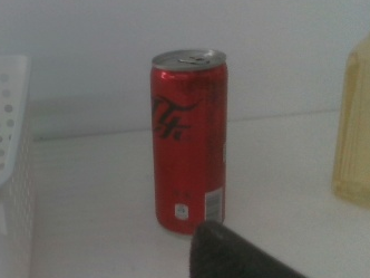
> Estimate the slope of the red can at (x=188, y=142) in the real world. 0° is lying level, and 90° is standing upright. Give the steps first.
Ends: lower (x=190, y=234); upper (x=187, y=50)
Axis, upper to lower (right, down, forward): [0.02, 0.90, 0.44]
Up: [0.00, -0.90, -0.43]
Result: 89 degrees
